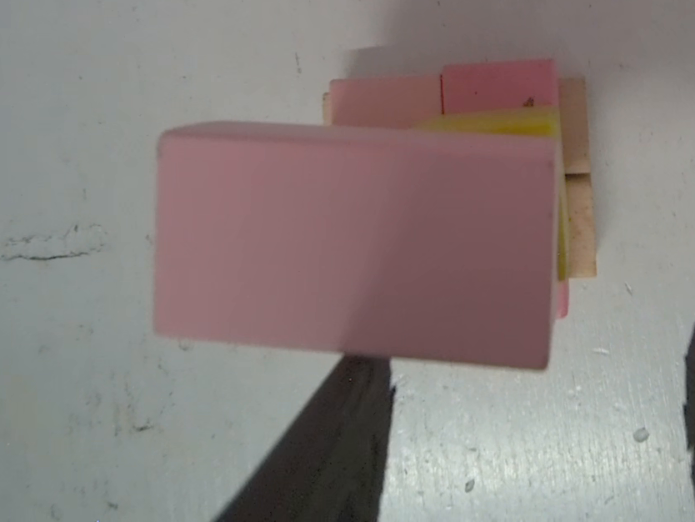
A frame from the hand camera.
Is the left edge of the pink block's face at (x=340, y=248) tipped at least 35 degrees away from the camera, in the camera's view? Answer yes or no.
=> No.
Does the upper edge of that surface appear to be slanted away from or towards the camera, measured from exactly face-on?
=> Towards.
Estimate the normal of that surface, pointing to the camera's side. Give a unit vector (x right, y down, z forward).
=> x=-0.38, y=0.29, z=-0.88
